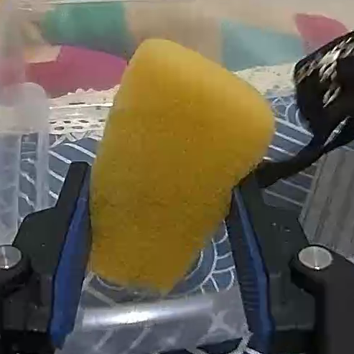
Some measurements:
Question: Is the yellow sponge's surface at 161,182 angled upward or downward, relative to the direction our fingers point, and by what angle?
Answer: Down by 1 deg

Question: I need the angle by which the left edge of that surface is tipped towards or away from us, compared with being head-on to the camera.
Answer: Away by 4 deg

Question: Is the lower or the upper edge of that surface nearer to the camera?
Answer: Upper

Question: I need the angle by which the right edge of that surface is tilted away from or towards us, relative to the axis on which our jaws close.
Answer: Towards by 4 deg

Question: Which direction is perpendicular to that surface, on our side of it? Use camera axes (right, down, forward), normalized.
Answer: (-0.02, 0.52, -0.85)

